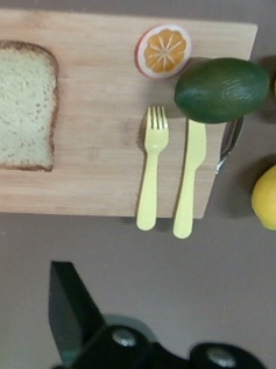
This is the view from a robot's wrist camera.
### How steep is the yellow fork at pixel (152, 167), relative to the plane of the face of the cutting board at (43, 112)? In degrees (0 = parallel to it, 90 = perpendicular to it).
3°

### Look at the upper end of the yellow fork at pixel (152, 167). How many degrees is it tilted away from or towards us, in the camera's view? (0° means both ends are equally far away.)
30° towards us

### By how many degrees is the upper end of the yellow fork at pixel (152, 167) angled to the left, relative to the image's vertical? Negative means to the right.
-7

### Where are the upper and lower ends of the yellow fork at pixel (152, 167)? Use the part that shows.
(160, 106) and (144, 230)

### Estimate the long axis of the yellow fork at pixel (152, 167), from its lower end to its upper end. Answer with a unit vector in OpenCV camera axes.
(0.12, -0.84, -0.53)

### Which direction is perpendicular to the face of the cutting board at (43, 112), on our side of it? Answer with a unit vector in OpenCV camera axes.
(0.35, 0.49, -0.80)

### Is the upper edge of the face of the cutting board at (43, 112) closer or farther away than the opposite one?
Closer

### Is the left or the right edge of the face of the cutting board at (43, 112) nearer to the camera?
The left edge

